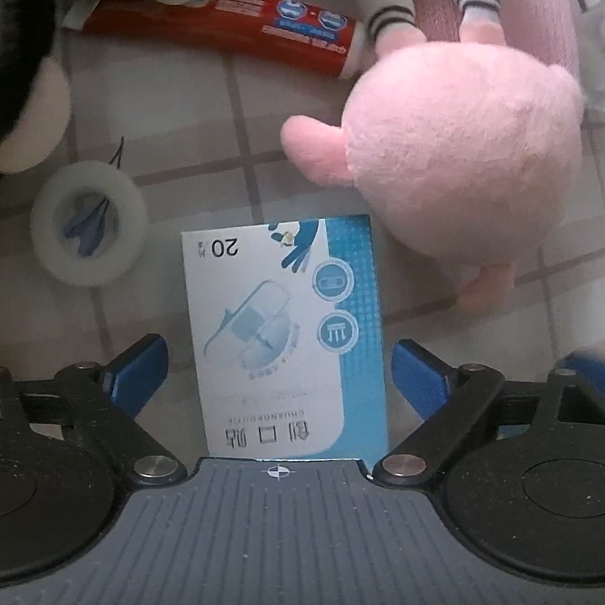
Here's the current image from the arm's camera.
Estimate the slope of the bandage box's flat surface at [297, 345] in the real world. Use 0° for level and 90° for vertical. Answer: 11 deg
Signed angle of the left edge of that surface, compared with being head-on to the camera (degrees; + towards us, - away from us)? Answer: 3
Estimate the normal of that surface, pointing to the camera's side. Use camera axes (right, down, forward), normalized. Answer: [0.07, -0.04, -1.00]
